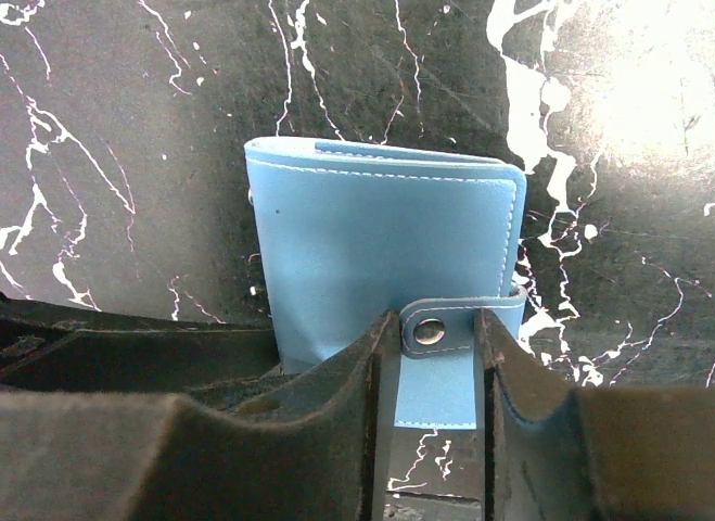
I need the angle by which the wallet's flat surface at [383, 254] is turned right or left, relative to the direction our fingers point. 3 degrees left
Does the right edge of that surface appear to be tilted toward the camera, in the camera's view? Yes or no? yes
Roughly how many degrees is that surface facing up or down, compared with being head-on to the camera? 30 degrees down
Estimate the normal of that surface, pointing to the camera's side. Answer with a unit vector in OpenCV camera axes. (-0.22, 0.51, -0.83)
